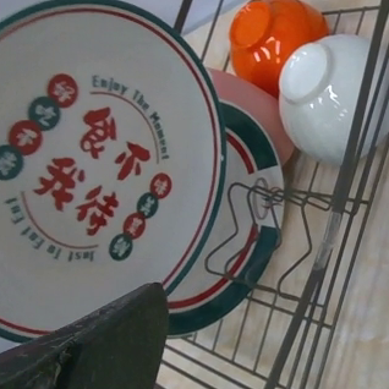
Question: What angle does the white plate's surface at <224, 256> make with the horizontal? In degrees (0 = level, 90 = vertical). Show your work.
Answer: Normal (right, down, forward): x=0.64, y=0.13, z=-0.75
Up: x=-0.74, y=-0.30, z=-0.60
Result: 86°

